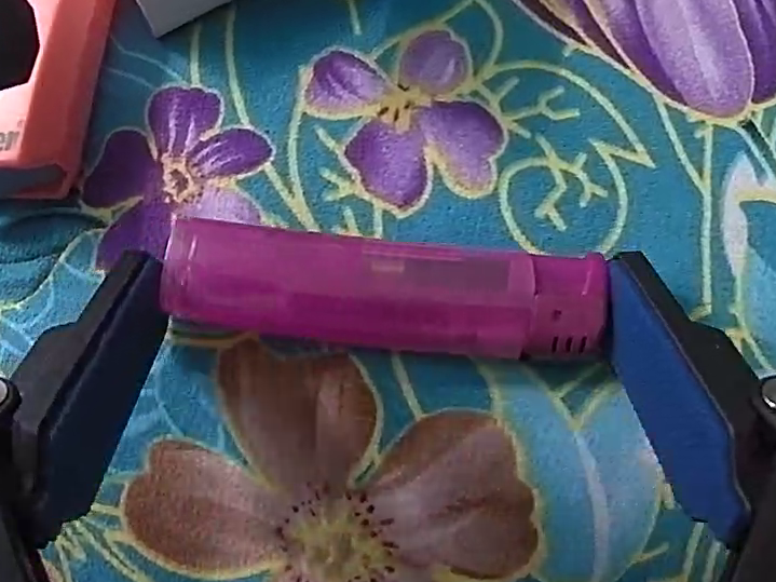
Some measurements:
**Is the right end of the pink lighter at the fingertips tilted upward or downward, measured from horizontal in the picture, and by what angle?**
7° downward

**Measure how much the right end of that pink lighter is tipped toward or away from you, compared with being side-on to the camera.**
1° toward me

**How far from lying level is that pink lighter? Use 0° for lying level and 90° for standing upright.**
5°

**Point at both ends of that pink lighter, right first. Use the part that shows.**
x=606, y=316 and x=163, y=261

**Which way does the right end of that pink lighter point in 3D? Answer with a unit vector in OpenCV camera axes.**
(0.99, 0.13, -0.01)

